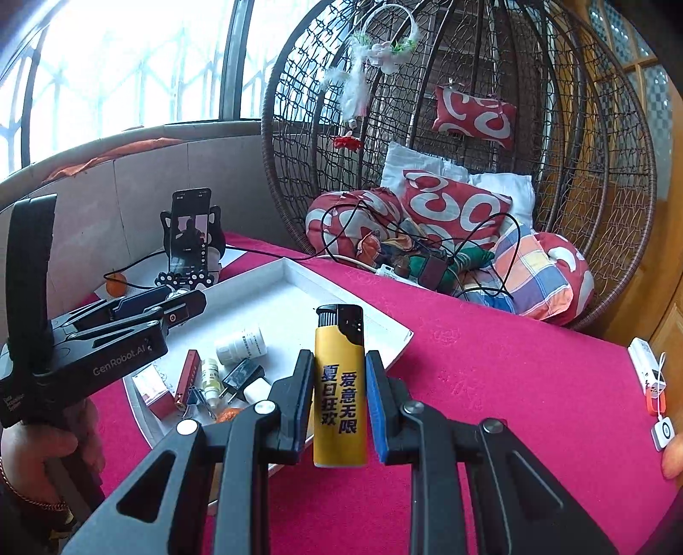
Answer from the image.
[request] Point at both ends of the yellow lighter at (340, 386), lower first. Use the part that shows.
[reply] (342, 468) and (337, 304)
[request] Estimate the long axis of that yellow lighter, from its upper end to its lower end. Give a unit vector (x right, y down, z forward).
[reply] (0.03, 0.83, -0.55)
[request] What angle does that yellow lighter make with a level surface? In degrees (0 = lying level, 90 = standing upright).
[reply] 24°
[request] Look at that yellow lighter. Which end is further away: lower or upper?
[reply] the upper end
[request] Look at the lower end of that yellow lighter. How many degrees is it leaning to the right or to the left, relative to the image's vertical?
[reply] 2° to the right
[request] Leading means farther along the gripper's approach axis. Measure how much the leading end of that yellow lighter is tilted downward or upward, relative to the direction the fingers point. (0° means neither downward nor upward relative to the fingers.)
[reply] 44° upward
